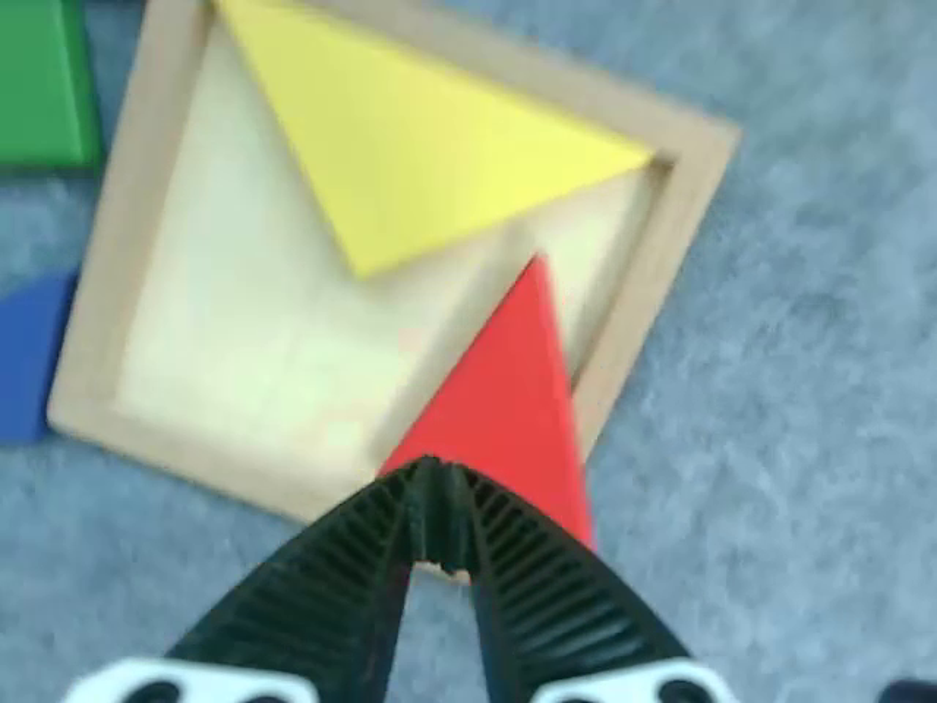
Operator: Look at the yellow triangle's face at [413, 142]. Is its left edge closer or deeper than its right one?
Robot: deeper
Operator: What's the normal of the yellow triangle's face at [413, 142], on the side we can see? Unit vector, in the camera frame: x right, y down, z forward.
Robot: (-0.07, 0.19, -0.98)
